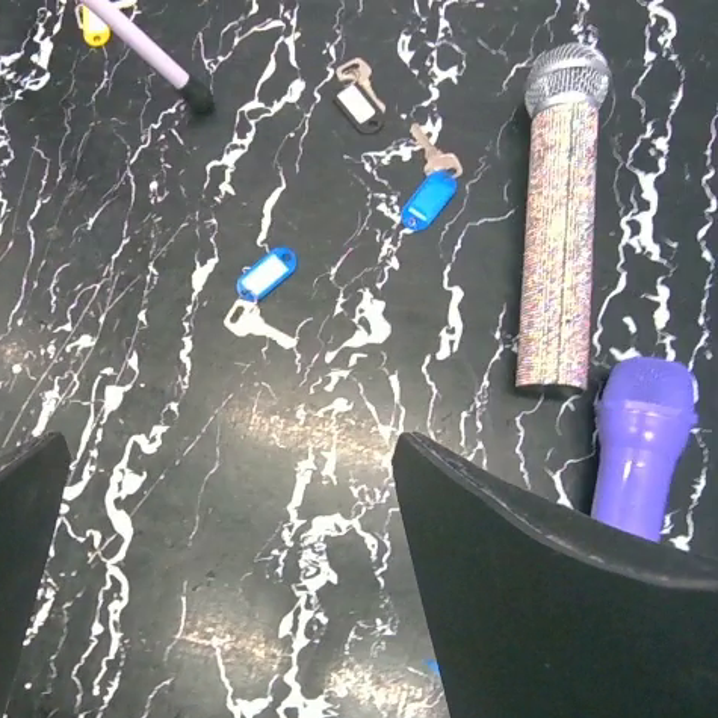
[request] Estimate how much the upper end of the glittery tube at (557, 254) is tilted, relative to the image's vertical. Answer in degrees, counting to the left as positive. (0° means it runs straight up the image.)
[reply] -3
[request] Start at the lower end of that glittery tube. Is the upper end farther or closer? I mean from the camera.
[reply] Farther.
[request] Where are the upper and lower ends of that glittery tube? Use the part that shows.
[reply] (564, 104) and (550, 393)
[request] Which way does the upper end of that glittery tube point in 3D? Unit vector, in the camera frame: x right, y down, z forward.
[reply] x=0.10, y=-0.98, z=0.20
